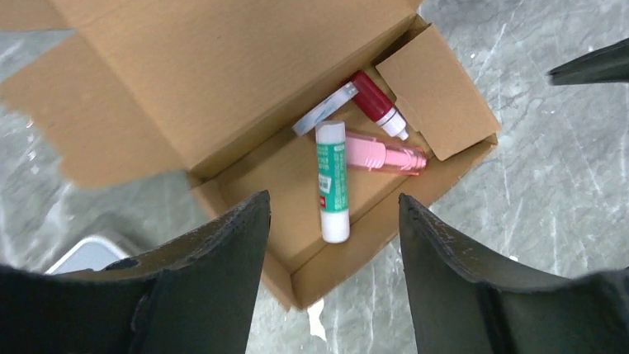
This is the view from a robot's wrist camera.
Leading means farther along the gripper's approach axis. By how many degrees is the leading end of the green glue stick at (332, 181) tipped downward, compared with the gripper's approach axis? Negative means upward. -52
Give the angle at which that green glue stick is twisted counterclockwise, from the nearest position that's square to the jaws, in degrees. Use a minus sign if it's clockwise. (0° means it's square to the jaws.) 4
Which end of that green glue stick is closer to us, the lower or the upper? upper
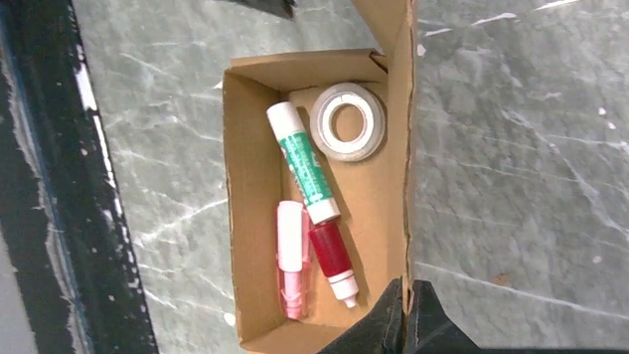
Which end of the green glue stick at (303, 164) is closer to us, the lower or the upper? lower
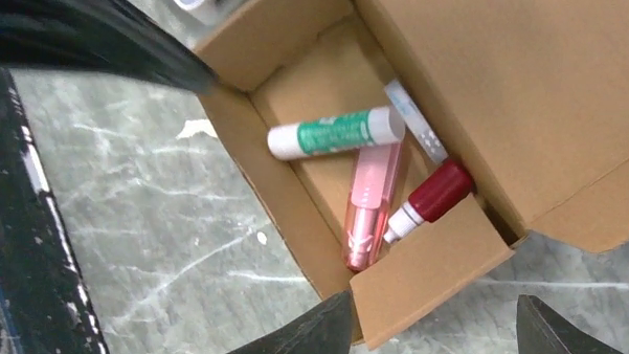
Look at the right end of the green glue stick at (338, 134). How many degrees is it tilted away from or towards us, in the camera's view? 33 degrees towards
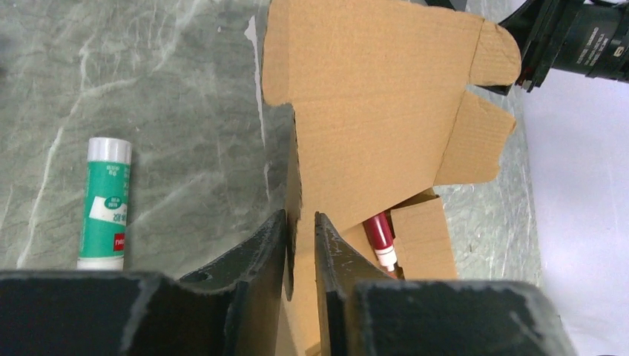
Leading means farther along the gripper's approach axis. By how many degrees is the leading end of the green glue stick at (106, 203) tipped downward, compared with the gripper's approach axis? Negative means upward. -32
